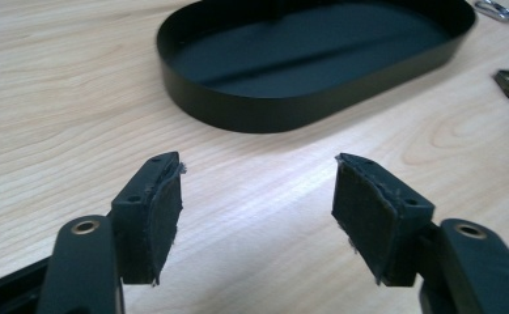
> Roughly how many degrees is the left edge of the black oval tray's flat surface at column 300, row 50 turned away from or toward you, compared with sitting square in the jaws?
Toward by 2°.
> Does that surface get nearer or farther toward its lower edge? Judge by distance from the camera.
Nearer.
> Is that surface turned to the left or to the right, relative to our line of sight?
Right.
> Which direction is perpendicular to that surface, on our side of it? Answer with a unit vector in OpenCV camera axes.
[0.10, -0.62, -0.78]
